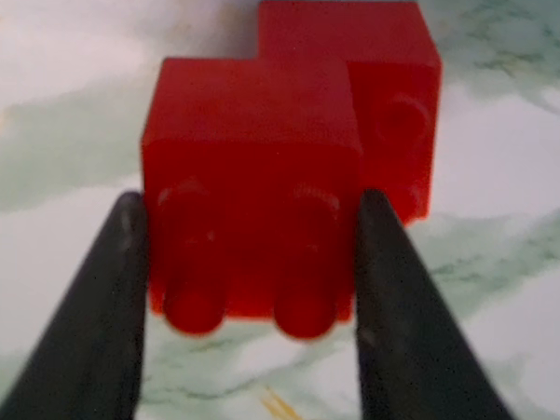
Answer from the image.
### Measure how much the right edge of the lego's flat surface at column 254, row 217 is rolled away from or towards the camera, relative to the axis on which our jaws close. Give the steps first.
Normal (right, down, forward): [0.06, 0.51, -0.86]
Line between the fingertips: [1.00, -0.01, 0.07]
Result: 0 degrees.

